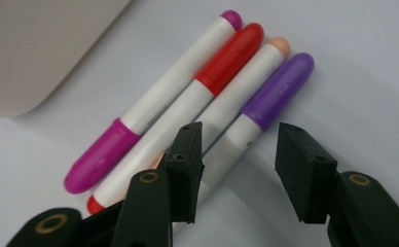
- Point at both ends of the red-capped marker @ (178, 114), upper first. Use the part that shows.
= (259, 25) and (90, 212)
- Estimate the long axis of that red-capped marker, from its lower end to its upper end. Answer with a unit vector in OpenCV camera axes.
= (0.66, -0.75, 0.02)
